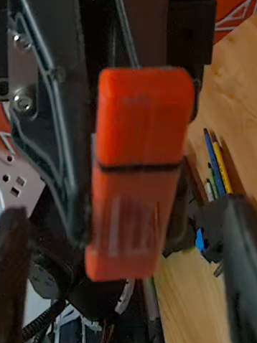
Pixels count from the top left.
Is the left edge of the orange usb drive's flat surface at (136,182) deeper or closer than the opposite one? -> Closer
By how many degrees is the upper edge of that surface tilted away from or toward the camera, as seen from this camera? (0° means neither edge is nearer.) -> 43° toward the camera
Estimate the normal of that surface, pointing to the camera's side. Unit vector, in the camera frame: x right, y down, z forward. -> [0.14, 0.67, -0.73]
